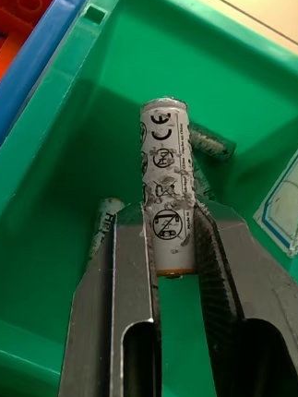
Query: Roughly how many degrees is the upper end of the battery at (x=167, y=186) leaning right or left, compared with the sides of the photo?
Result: 4° left
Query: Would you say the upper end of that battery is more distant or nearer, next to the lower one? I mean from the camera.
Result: More distant
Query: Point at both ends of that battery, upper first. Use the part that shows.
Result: (x=161, y=98) and (x=173, y=274)
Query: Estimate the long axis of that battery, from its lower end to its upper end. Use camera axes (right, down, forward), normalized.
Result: (-0.03, -0.87, 0.49)
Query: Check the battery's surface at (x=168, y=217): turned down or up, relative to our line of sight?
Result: Up
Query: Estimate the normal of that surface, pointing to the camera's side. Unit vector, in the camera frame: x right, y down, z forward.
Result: (-0.10, -0.52, -0.85)
